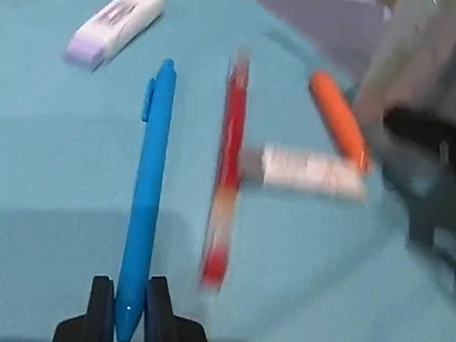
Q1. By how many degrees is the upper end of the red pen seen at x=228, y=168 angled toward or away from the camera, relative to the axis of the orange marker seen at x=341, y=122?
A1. away by 3 deg

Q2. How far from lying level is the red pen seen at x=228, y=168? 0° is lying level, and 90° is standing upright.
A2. 2 deg

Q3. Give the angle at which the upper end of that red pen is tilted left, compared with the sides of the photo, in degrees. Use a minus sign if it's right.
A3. -7

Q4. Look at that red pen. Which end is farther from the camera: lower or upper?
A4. upper

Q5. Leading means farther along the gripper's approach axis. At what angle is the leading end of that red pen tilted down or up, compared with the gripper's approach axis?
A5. up by 42 deg

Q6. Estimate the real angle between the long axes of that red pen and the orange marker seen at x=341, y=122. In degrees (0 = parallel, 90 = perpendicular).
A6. 16 deg

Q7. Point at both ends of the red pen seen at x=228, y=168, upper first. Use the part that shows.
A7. x=240, y=49 and x=210, y=287

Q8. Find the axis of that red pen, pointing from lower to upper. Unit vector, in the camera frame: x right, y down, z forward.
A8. [0.10, -0.78, 0.62]

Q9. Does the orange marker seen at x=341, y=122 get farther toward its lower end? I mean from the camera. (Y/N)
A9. N

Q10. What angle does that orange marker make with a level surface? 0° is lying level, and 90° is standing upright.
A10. 0 deg

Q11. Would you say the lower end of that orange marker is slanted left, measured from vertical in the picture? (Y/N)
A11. N

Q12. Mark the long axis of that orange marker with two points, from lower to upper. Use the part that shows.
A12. x=365, y=174 and x=315, y=71

